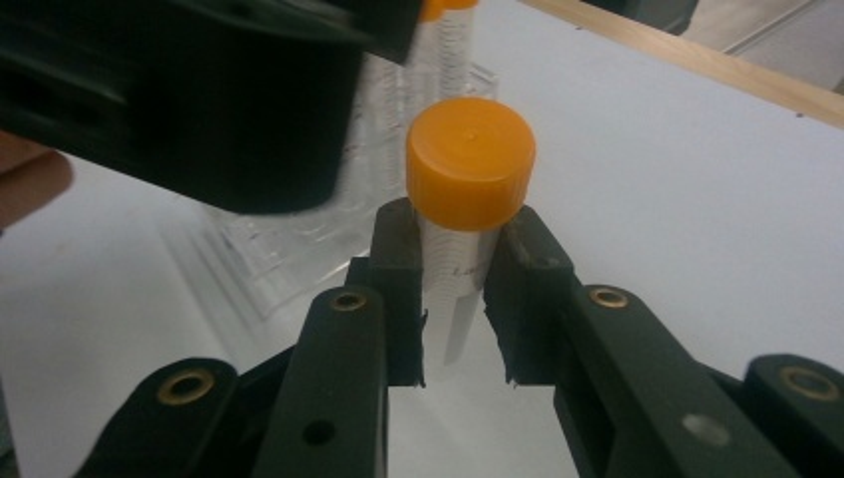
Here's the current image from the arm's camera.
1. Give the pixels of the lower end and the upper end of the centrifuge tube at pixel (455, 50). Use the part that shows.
(452, 96) and (457, 0)
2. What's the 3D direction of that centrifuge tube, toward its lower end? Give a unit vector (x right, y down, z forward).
[0.01, 0.61, 0.79]
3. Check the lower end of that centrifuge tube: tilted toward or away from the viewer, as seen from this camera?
Away
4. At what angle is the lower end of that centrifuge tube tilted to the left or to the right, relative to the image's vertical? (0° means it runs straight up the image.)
Left by 3°
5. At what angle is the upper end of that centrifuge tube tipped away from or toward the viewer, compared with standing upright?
Toward by 3°
